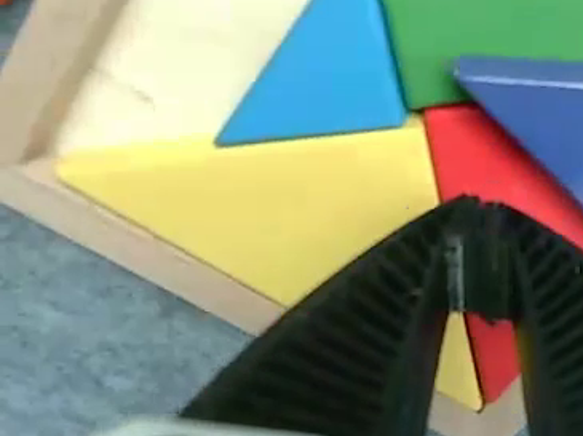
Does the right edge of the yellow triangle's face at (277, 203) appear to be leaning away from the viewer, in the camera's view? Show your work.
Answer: Normal (right, down, forward): (-0.30, 0.54, -0.79)
Result: no
